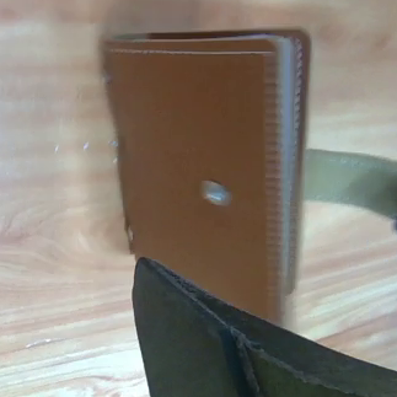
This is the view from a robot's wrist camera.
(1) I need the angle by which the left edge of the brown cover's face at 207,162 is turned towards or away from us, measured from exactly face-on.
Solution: 43° away
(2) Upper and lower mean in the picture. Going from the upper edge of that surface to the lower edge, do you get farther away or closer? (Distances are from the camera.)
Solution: Farther away
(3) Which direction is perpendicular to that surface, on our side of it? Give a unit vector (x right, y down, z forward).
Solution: [-0.67, 0.34, -0.66]
